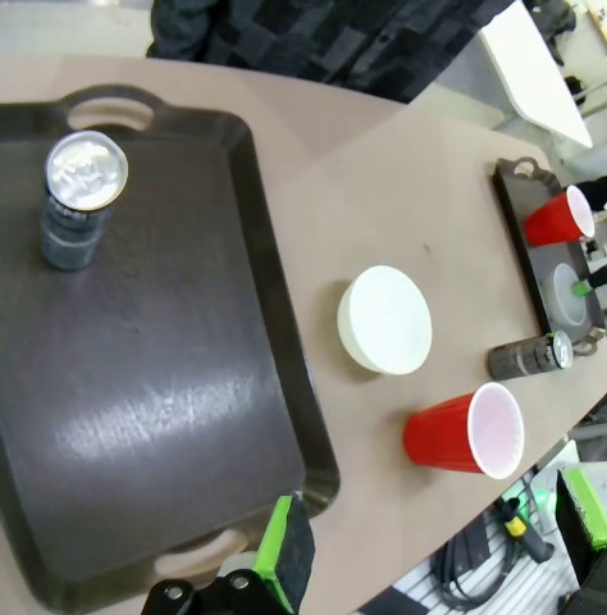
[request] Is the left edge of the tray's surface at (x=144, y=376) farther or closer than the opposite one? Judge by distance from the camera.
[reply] closer
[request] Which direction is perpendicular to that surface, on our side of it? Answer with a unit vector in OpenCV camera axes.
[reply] (0.54, -0.25, -0.80)
